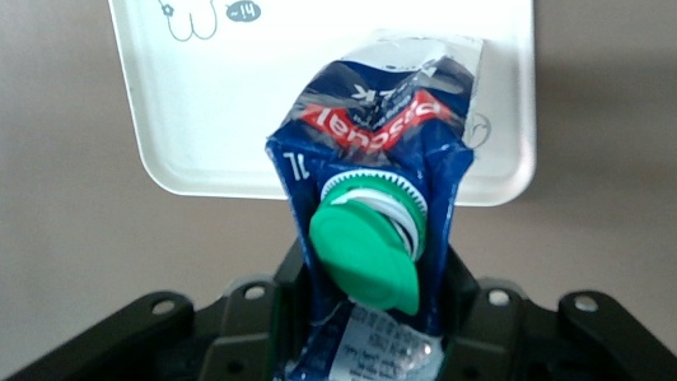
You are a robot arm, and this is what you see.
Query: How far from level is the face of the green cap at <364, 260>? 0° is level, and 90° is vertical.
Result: 10°.
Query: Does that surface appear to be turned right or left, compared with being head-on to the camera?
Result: Left.
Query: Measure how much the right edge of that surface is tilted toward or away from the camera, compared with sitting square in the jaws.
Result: Toward the camera by 23°.
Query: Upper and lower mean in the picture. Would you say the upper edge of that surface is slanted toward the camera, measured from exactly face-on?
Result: Yes.
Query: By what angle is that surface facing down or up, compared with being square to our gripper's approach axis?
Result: Down by 12°.
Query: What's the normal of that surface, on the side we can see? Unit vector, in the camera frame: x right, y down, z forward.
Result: [-0.49, 0.48, -0.73]
